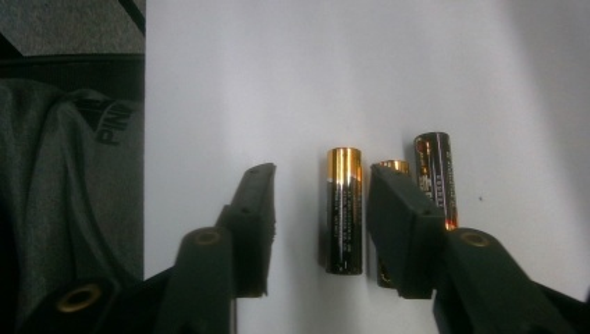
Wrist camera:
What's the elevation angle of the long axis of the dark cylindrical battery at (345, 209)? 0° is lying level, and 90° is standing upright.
4°
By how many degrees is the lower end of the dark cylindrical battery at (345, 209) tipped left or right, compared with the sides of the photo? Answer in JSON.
{"direction": "left", "degrees": 2}
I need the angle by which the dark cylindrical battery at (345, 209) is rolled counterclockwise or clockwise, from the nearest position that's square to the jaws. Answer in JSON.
{"direction": "clockwise", "degrees": 4}
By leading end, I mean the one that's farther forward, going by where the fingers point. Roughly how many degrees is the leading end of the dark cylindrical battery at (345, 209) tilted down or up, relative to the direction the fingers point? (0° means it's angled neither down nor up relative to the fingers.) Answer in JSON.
{"direction": "up", "degrees": 62}
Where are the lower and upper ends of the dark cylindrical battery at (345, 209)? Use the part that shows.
(343, 274) and (347, 148)
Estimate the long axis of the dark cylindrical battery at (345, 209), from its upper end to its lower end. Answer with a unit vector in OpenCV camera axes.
x=-0.06, y=0.98, z=-0.18
